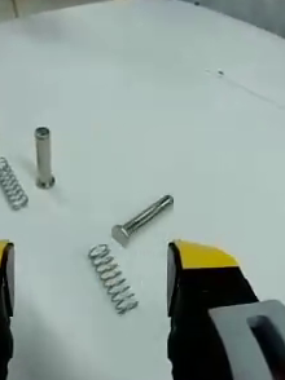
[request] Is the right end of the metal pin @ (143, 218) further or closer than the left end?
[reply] further
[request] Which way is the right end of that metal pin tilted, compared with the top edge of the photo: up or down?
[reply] up
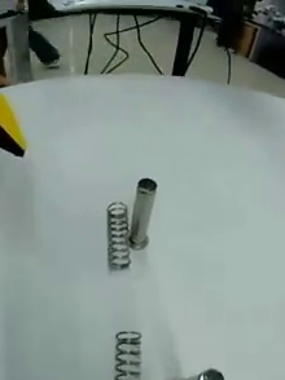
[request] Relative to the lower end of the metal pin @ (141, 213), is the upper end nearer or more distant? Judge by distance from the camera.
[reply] nearer
